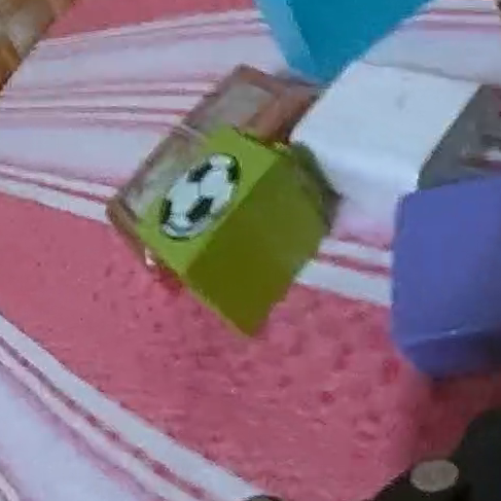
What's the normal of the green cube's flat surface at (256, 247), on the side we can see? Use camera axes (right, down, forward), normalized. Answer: [0.51, 0.35, -0.78]
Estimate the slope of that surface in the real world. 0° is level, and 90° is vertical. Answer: 89°.
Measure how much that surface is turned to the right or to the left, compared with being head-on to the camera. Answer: Right by 34°.
